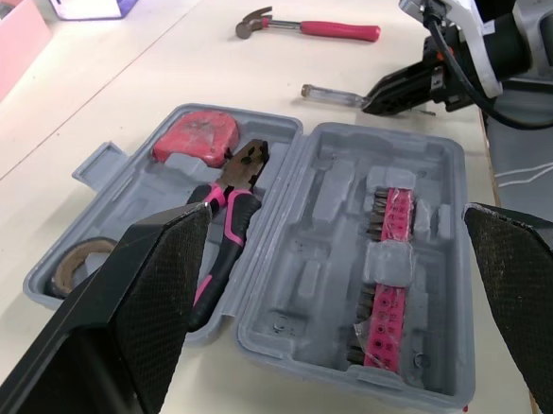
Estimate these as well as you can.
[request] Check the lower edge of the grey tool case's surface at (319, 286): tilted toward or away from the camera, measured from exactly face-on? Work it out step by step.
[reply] Normal (right, down, forward): (-0.04, -0.64, -0.77)
Result: toward the camera
